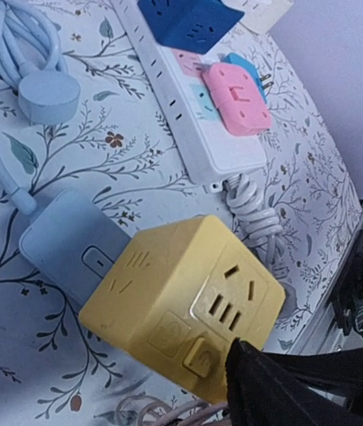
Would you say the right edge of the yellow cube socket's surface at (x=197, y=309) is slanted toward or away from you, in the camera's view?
Away.
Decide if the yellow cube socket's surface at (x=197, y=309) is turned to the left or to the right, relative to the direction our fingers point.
Right.
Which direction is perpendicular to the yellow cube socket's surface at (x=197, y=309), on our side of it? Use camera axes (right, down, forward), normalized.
x=0.55, y=-0.19, z=-0.81
